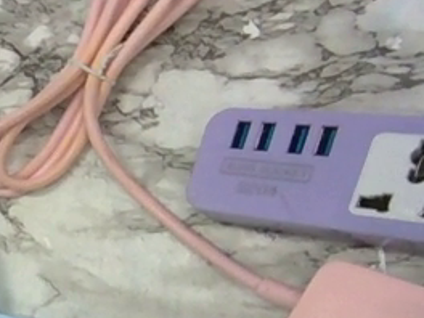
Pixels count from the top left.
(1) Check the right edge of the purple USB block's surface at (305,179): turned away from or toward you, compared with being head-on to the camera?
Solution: Toward
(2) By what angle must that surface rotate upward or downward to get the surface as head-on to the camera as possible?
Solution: Turn it 13 deg down
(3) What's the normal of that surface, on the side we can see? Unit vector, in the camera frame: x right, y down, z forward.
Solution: (-0.24, -0.24, -0.94)
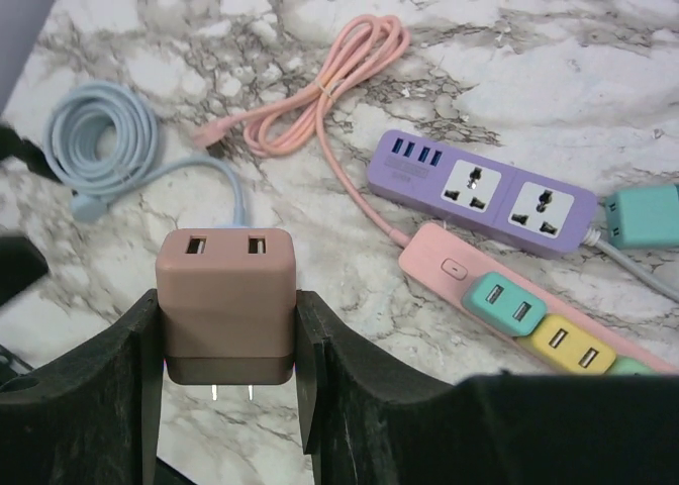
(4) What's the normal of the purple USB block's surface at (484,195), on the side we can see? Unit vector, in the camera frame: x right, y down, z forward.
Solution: (-0.14, -0.16, -0.98)
